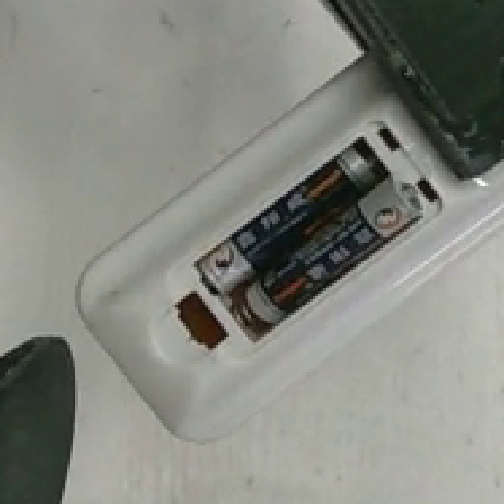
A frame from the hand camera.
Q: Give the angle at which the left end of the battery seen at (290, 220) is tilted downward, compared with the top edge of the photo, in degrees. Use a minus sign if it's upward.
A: 37
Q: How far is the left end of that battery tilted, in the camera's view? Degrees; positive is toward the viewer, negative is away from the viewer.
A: -3
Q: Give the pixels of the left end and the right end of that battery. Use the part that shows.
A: (206, 284) and (374, 156)
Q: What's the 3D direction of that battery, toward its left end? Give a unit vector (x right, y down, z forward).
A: (-0.79, 0.61, 0.10)
